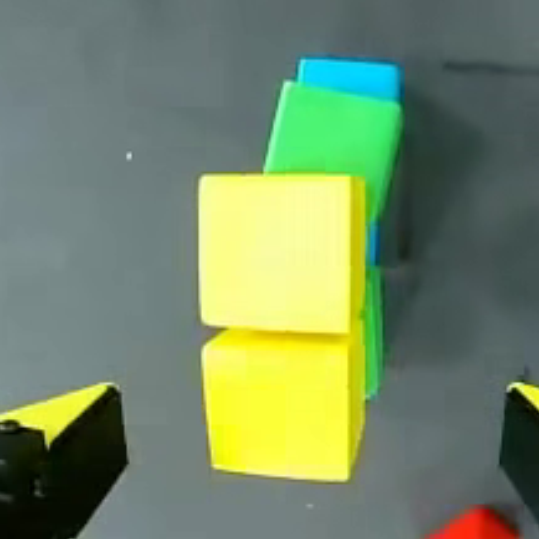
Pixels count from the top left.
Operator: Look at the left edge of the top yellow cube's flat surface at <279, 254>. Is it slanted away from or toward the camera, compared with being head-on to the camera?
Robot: Away from the camera
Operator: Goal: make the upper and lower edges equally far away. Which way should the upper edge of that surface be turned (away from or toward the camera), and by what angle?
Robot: Turn it 7° away from the camera
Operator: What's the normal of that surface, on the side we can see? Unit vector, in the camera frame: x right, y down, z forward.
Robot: (-0.28, 0.15, -0.95)
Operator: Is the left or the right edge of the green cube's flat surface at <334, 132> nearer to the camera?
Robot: The right edge
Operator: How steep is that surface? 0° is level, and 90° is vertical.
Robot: 0°
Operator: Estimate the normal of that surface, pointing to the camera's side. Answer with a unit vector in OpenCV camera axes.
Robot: (-0.29, 0.16, -0.94)
